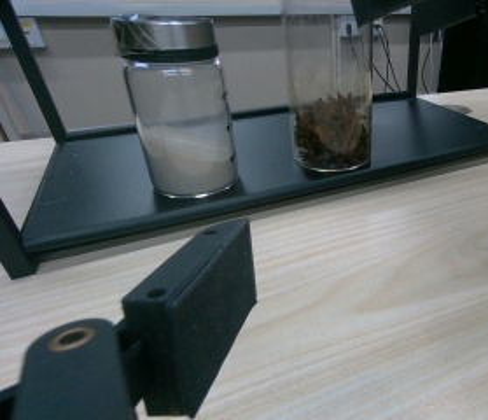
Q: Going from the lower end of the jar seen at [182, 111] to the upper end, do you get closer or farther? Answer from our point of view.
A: Closer.
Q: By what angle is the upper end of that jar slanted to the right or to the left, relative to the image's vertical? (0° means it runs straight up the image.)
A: Left by 11°.
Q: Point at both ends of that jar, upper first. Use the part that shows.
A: [163, 14] and [199, 197]
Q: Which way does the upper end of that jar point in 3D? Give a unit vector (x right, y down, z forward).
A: x=-0.12, y=-0.89, z=-0.44
